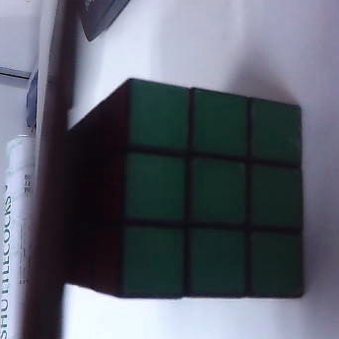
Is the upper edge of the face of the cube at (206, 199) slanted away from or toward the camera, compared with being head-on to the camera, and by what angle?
Away from the camera by 9 degrees.
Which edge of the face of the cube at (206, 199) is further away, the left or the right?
The right edge.
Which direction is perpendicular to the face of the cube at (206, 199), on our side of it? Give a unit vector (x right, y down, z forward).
x=0.49, y=-0.18, z=-0.85
